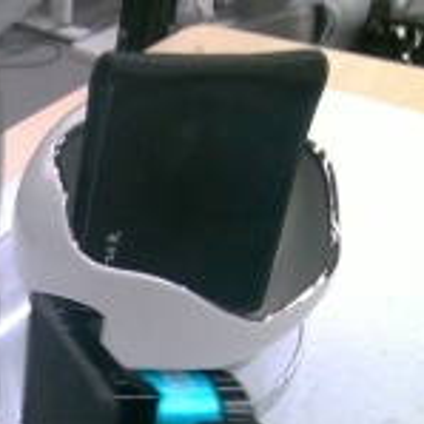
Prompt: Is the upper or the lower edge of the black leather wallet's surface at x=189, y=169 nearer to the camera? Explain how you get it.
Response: Normal (right, down, forward): (0.52, 0.27, -0.81)
Result: upper

